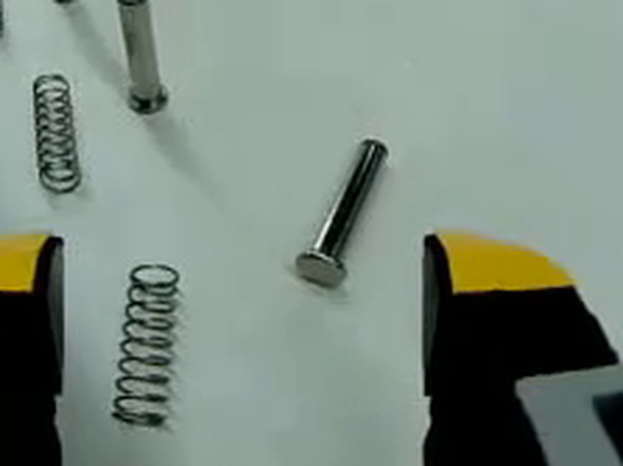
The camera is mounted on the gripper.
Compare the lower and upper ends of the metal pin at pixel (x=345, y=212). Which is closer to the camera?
the lower end
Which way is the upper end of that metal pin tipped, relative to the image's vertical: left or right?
right
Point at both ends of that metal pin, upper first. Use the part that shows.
(x=377, y=141) and (x=311, y=282)
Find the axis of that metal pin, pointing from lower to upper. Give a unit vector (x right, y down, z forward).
(0.37, -0.75, 0.55)
